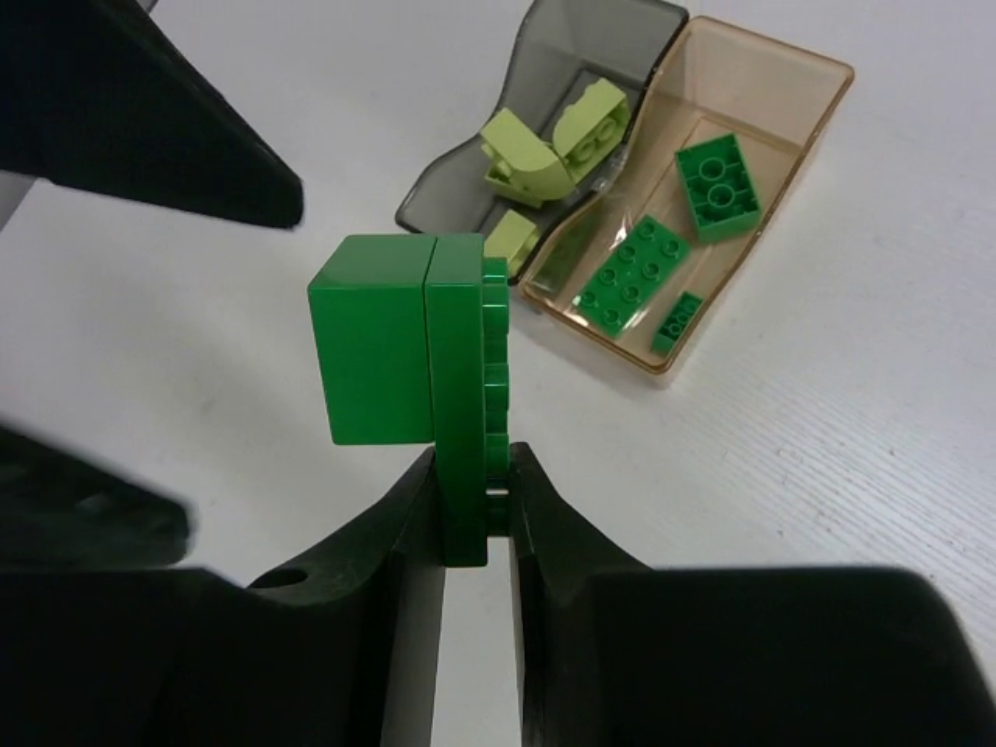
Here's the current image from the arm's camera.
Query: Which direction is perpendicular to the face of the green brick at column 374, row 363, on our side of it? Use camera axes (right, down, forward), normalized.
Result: [0.01, 0.46, -0.89]
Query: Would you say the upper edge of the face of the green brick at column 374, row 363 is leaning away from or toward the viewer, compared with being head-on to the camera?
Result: Toward
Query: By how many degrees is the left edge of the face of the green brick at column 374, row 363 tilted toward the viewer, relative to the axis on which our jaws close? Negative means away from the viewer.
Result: 1
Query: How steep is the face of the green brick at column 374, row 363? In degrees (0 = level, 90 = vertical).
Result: 43 deg
